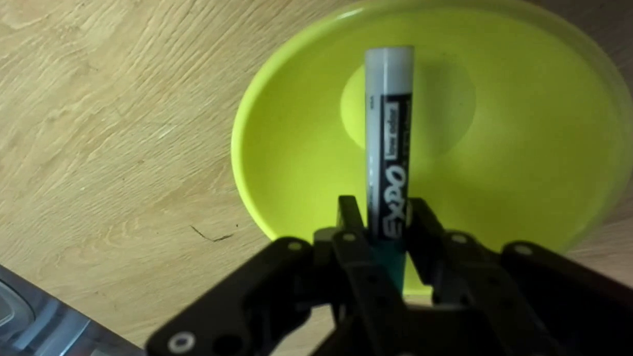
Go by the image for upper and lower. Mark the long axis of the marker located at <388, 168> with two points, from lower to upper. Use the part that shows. <385, 286> and <390, 47>
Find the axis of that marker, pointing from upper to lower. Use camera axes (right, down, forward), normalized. (0.04, 0.95, 0.31)
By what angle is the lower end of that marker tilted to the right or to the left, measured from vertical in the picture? 1 deg to the left
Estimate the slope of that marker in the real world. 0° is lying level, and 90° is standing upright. 20 deg
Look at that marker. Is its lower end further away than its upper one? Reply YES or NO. YES
